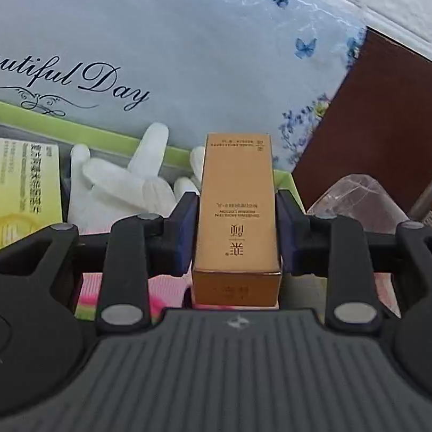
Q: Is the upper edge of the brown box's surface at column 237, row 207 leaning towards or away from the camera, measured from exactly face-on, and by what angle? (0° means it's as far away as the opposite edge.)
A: 39 degrees away
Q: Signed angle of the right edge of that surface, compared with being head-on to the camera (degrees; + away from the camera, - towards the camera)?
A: -1
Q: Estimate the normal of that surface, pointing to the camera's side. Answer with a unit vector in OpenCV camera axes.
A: [-0.04, -0.61, -0.79]
